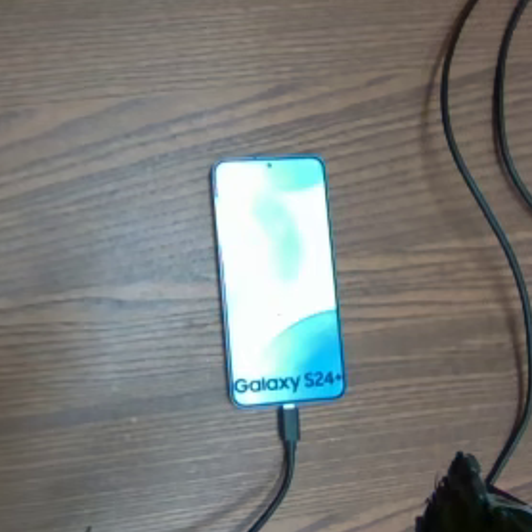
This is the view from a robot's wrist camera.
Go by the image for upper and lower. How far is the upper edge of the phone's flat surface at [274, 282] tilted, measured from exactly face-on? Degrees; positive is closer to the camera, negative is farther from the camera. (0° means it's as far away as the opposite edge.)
-5

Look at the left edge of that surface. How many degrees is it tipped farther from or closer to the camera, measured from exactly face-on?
17 deg closer

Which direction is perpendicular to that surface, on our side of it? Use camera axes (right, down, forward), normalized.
(0.27, -0.10, -0.96)

